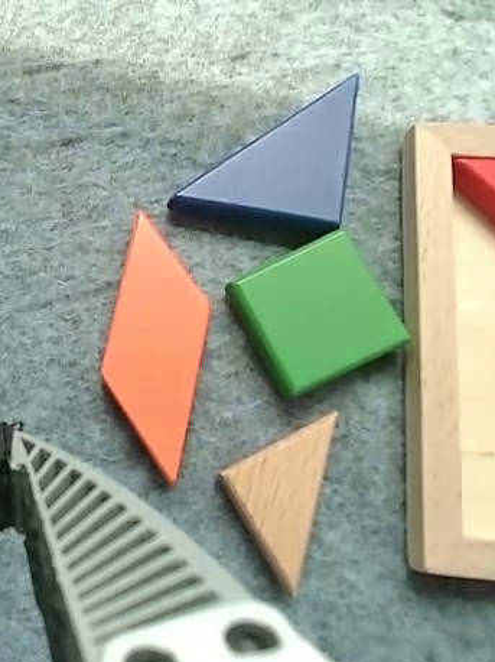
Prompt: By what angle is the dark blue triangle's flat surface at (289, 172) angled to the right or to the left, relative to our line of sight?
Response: 16° to the right

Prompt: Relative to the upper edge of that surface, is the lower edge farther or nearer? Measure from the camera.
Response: nearer

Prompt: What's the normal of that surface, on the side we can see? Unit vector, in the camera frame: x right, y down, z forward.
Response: x=0.22, y=-0.22, z=-0.95

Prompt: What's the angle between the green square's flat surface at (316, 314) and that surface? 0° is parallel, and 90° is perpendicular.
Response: 0°

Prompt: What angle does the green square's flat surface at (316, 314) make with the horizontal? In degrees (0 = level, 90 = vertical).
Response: 0°

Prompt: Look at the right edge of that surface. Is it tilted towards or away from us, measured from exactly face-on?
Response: away from us

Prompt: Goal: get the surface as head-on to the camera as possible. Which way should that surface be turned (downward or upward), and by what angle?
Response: turn it 15° downward

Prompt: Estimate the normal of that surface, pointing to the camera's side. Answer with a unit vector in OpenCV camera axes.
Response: x=0.21, y=-0.22, z=-0.95

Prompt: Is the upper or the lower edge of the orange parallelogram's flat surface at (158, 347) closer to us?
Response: the lower edge

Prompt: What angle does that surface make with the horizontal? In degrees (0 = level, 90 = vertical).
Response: 1°

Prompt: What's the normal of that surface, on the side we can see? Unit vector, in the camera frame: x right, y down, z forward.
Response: x=0.20, y=-0.22, z=-0.96

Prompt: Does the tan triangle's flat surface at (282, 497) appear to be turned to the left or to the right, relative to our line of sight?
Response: to the right

